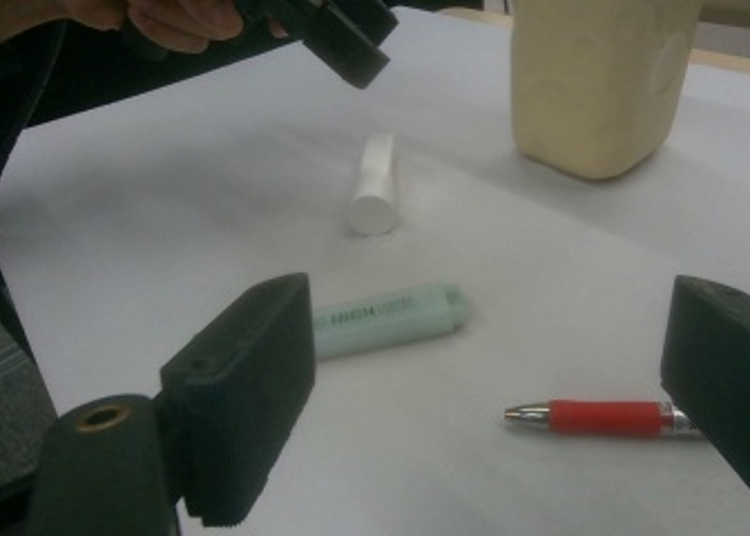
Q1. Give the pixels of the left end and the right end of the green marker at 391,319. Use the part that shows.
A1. 311,334 and 468,305

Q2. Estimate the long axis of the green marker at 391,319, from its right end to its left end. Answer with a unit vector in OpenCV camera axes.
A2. x=-0.98, y=0.17, z=0.06

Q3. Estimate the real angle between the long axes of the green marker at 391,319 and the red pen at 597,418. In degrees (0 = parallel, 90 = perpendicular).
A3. 16°

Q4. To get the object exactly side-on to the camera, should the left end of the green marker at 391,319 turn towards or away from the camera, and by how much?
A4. Turn it towards the camera by 3°

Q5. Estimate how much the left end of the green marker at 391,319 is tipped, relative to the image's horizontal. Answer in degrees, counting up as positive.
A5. -10

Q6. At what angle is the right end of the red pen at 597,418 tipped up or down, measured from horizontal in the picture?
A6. Down by 2°

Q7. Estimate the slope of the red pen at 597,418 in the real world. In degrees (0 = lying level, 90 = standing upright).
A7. 1°

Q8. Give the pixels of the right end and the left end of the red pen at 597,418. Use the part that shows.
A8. 698,422 and 505,414

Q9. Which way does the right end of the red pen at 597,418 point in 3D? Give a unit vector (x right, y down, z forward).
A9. x=0.96, y=0.00, z=-0.28

